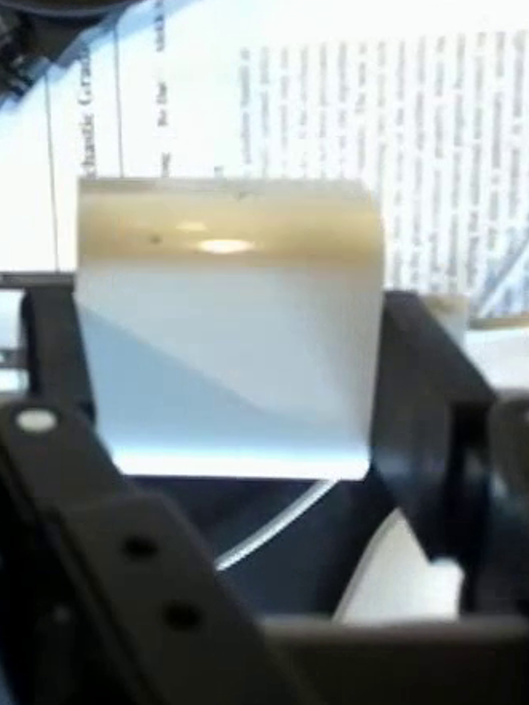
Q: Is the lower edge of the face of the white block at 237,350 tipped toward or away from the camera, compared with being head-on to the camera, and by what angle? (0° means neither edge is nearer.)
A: 14 degrees away from the camera
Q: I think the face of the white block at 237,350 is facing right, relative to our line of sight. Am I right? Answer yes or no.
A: yes
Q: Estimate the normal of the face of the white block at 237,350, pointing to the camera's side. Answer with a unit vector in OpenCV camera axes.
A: (0.20, 0.24, -0.95)
